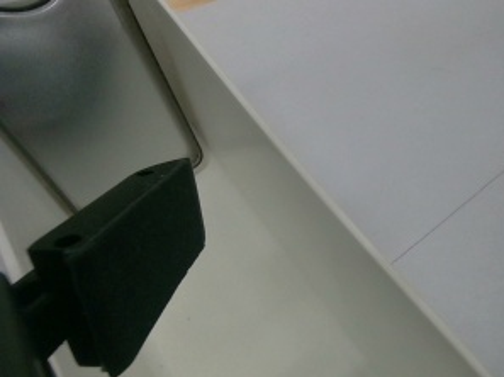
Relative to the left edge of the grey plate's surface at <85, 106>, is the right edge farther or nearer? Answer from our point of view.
Farther
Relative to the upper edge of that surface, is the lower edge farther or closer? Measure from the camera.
Farther
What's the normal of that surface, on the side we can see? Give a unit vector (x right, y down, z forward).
[0.52, 0.34, -0.78]
